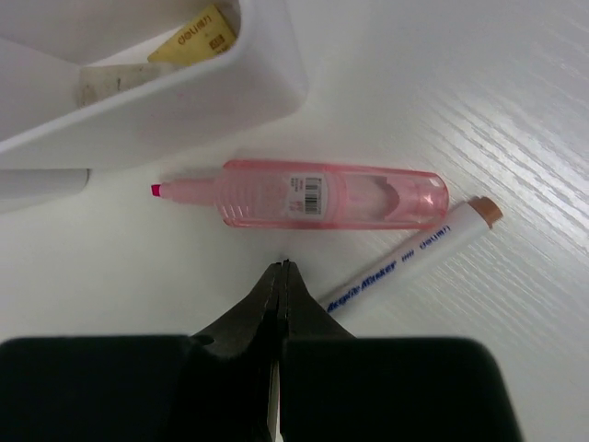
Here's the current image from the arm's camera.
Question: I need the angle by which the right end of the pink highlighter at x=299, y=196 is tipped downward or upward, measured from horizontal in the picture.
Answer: 1° down

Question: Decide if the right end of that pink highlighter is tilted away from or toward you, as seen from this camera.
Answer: toward

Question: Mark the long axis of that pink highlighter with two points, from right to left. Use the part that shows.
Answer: x=448, y=200 and x=152, y=192

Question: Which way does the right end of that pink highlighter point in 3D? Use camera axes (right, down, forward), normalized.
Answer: x=0.99, y=0.04, z=-0.16

